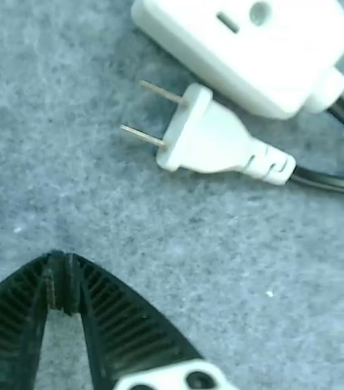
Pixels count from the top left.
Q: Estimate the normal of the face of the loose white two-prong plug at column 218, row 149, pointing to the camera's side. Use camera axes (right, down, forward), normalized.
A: (0.38, 0.35, -0.85)
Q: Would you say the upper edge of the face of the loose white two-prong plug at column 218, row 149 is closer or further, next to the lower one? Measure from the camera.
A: closer
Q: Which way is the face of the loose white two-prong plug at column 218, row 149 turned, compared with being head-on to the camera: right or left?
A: right
